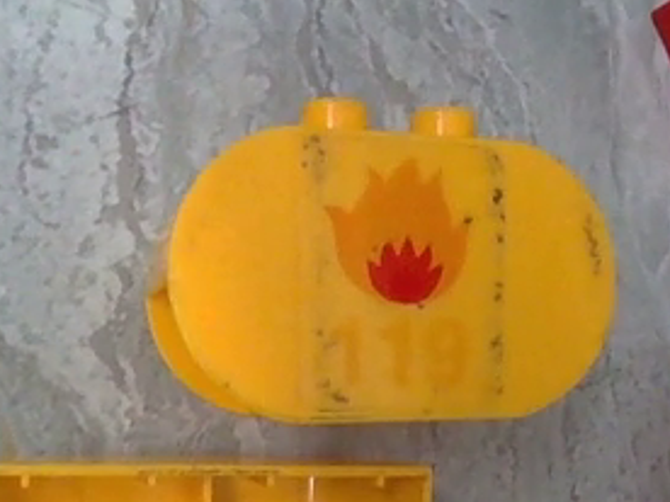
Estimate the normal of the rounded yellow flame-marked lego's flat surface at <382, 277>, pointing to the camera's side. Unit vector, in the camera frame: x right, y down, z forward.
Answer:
(0.28, -0.13, -0.95)
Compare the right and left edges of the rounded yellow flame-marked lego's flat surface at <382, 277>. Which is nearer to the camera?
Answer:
left
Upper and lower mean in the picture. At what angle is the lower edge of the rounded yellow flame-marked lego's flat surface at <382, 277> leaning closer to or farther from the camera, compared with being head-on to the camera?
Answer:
closer by 6 degrees
